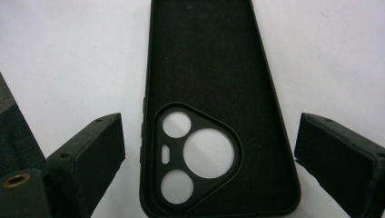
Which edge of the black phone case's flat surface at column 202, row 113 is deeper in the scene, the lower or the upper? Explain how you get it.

Normal (right, down, forward): x=-0.03, y=-0.41, z=-0.91
Result: upper

